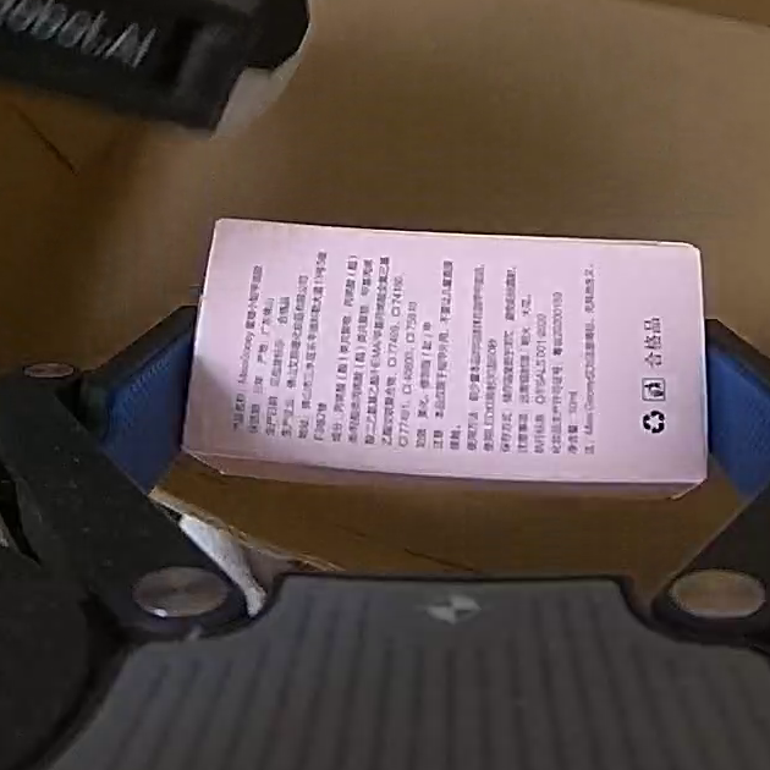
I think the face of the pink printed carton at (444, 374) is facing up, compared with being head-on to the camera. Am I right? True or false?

true

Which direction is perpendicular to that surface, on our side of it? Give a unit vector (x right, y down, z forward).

(-0.04, -0.25, -0.97)

